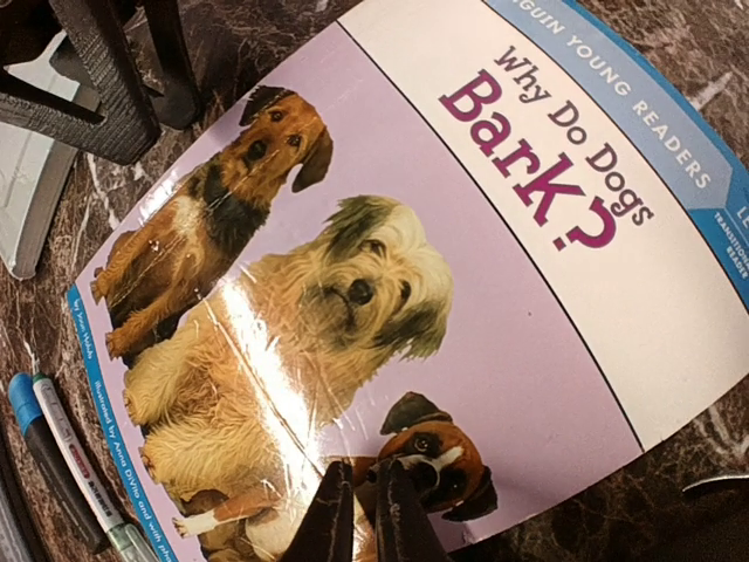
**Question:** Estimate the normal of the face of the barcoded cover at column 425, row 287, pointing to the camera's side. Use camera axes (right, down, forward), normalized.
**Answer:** x=-0.33, y=-0.12, z=-0.94

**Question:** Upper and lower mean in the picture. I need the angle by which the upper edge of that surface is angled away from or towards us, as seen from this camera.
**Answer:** away from us by 6°

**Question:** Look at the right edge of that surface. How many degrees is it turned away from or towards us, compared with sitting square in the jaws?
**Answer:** towards us by 20°

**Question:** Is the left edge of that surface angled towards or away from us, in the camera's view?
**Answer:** away from us

